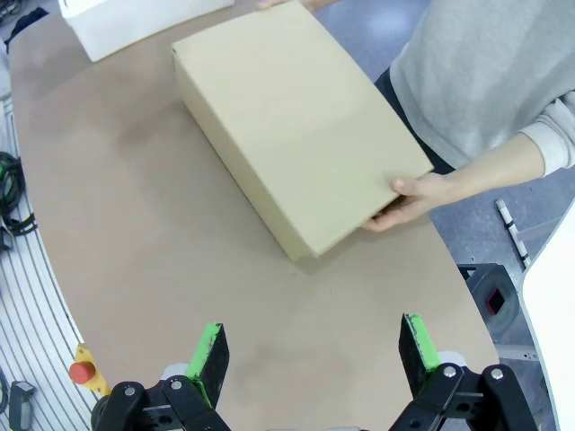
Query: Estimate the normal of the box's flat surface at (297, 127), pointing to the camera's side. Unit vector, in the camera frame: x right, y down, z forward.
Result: (0.15, -0.23, -0.96)
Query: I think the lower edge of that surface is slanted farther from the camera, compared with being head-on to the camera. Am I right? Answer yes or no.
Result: no
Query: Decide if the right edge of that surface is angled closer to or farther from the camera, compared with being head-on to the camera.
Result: farther
